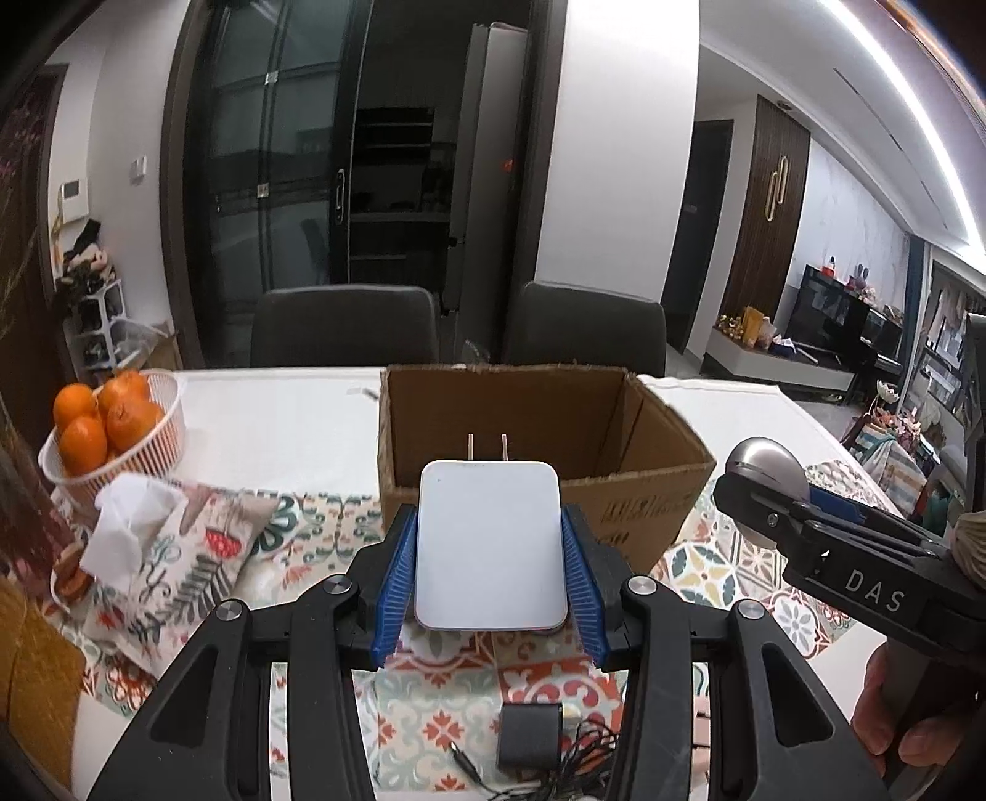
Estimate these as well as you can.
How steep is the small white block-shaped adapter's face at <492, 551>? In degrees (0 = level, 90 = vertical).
28 degrees
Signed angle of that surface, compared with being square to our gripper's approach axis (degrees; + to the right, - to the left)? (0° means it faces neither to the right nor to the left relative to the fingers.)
9
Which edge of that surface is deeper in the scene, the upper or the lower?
the upper edge
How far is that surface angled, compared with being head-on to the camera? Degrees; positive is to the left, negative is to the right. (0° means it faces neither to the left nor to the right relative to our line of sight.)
-8
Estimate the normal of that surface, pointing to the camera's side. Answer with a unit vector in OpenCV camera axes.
(0.14, -0.51, -0.85)
